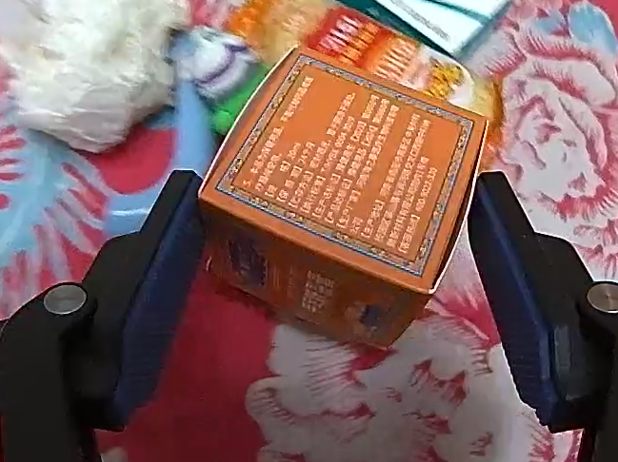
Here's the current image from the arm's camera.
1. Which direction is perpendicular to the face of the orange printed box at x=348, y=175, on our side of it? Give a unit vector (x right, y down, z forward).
[0.06, -0.36, -0.93]
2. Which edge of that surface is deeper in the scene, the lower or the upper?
The upper edge.
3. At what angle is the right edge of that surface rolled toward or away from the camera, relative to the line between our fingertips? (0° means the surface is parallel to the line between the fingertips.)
6° away from the camera.
